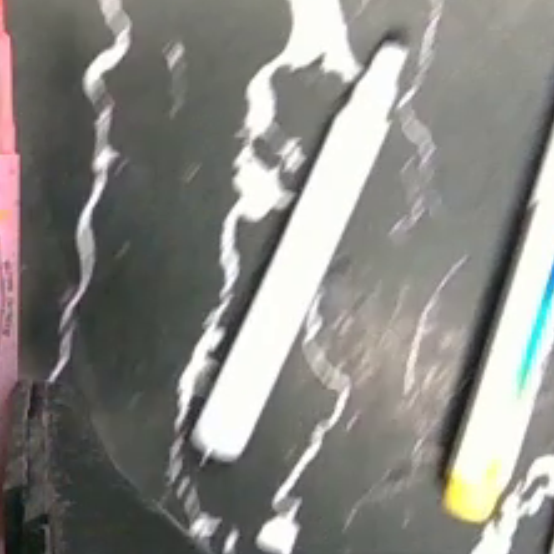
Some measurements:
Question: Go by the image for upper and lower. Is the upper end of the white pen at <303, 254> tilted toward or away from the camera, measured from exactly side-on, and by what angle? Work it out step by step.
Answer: Ends: upper <397, 43>; lower <212, 457>
Axis, lower to upper (right, down, forward): (0.39, -0.91, -0.16)
Result: 8 degrees toward the camera

